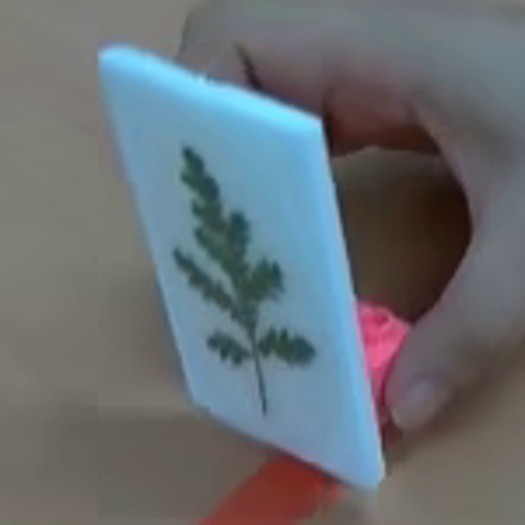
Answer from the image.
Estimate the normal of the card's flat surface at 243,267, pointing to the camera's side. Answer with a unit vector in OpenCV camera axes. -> x=-0.64, y=0.48, z=-0.60
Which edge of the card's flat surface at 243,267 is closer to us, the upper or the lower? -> upper
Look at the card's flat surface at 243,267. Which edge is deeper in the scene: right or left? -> left
